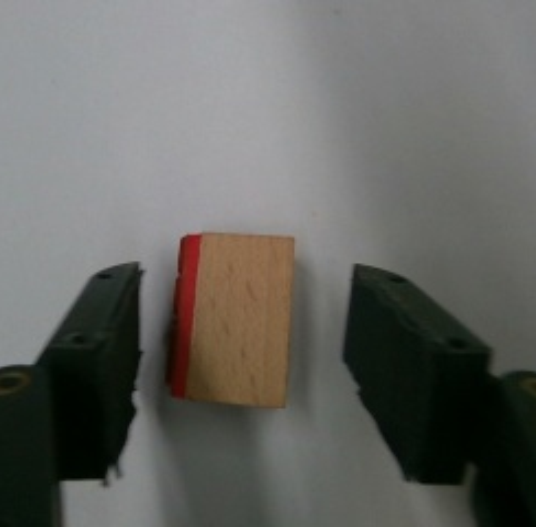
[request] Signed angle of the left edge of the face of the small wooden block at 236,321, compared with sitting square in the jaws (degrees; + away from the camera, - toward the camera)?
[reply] 5
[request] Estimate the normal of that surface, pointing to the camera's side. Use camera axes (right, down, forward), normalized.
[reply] x=0.06, y=-0.24, z=-0.97
